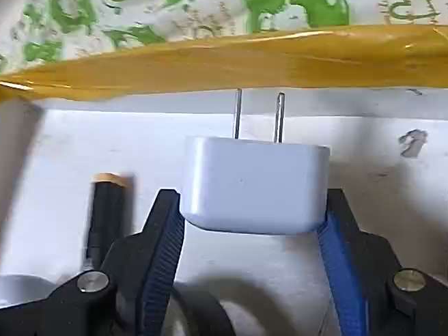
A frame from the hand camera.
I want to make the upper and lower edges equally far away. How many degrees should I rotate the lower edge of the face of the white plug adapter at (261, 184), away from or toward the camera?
Turn it away from the camera by 3°.
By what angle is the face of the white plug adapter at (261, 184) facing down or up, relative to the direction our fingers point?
Up by 31°.
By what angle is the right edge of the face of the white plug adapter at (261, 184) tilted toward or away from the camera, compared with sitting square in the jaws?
Away from the camera by 2°.
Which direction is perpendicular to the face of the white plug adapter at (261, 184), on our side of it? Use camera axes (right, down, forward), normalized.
x=-0.03, y=-0.09, z=-1.00
